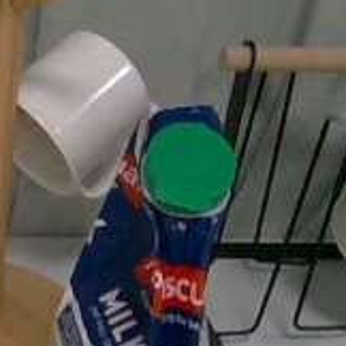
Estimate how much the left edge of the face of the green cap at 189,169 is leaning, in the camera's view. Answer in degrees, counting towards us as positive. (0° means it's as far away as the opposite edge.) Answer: 15
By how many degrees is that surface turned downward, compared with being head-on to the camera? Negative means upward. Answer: -30
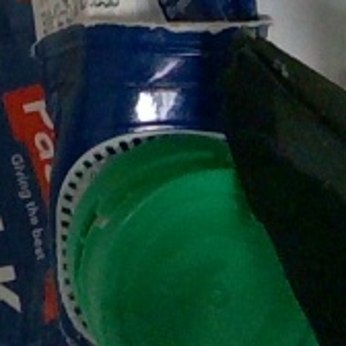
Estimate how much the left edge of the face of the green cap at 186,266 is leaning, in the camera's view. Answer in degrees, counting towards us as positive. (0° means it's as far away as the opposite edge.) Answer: 20
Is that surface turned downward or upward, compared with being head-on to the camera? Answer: down
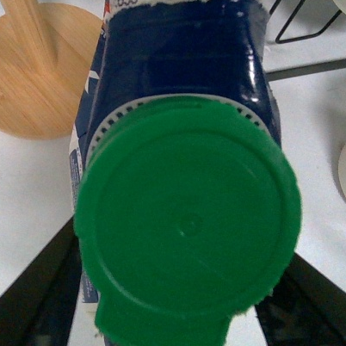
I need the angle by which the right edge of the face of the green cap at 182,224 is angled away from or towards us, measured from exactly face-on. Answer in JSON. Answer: {"direction": "away", "degrees": 12}
